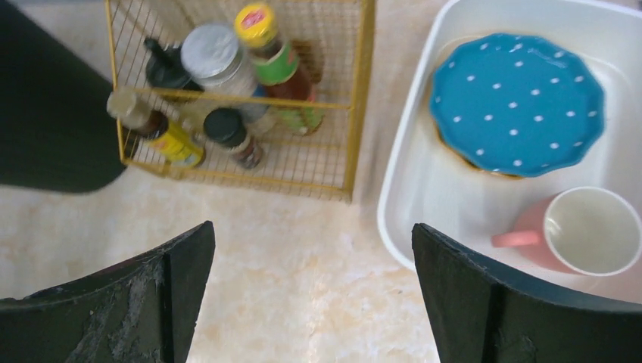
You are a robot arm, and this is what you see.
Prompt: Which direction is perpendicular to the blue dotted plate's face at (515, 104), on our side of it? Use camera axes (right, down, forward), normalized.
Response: x=-0.15, y=-0.30, z=-0.94

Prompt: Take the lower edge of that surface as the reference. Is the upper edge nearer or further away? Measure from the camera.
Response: further away

